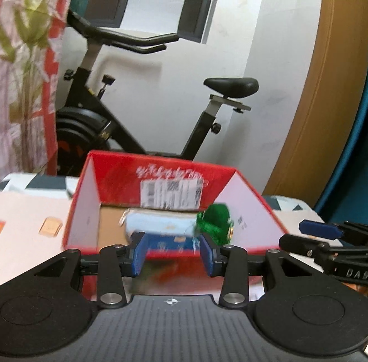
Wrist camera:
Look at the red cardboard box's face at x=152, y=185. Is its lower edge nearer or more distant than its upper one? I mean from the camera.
More distant.
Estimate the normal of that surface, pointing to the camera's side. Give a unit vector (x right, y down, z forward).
(0.24, 0.48, -0.84)
